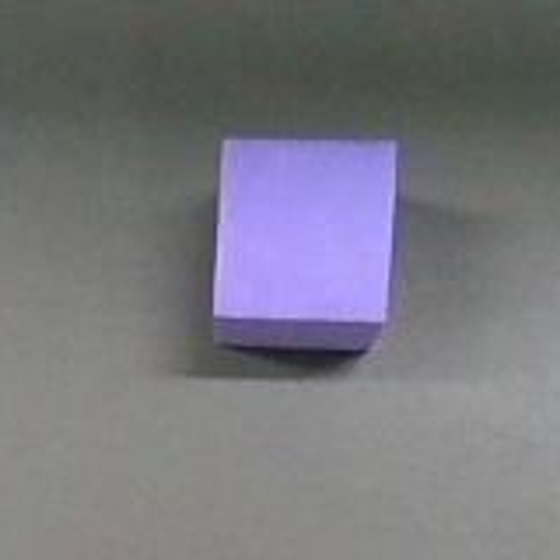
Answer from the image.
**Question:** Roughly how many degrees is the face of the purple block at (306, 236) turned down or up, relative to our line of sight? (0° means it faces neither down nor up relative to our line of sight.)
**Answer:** Up by 12°.

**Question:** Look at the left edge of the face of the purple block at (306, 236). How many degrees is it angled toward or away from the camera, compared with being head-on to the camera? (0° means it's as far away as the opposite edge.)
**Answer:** Toward by 2°.

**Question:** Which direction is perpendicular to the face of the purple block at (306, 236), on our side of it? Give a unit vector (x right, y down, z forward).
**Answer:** [0.02, -0.19, -0.98]

